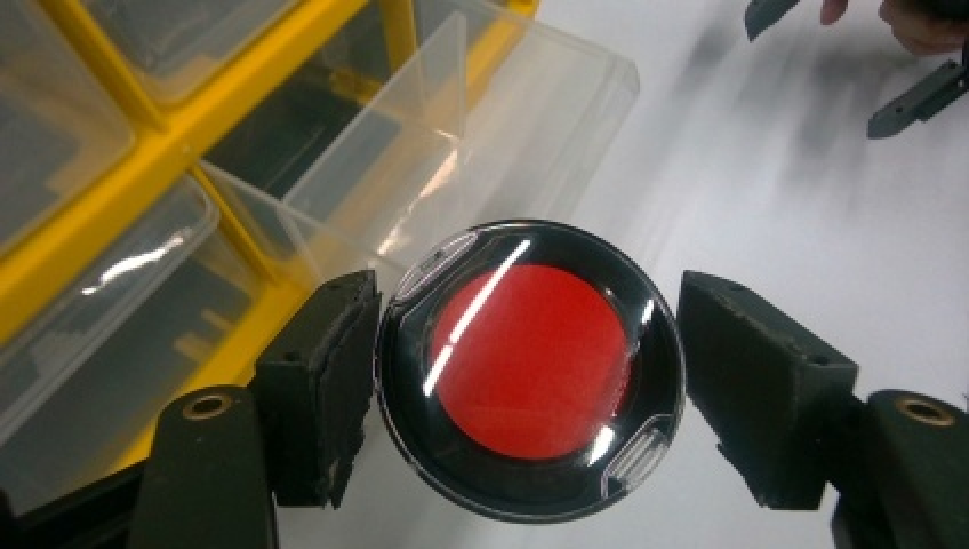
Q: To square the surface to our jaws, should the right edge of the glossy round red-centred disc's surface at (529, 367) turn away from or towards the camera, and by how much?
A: 0°
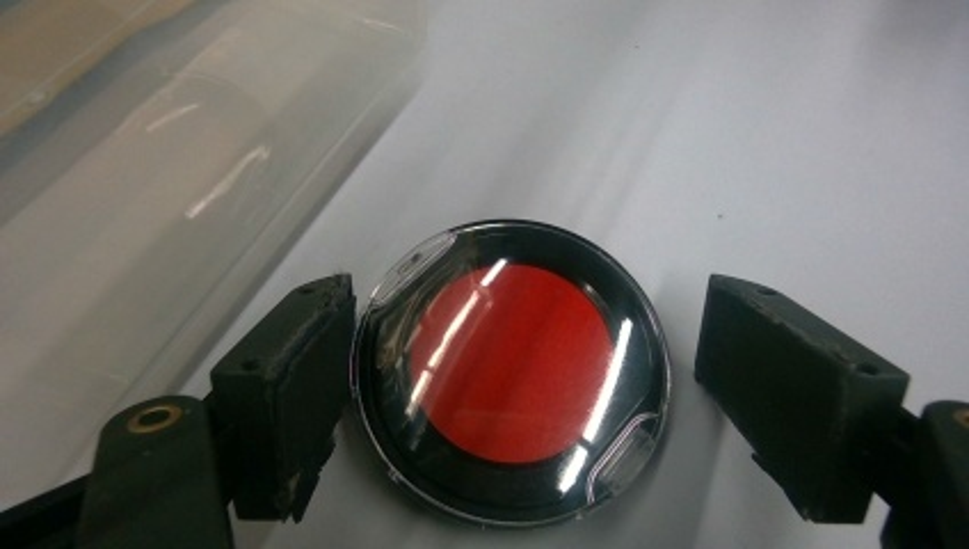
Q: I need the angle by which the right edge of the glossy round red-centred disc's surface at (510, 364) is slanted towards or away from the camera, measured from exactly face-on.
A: away from the camera by 4°
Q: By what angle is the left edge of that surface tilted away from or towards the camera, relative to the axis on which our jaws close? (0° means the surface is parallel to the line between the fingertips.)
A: towards the camera by 1°
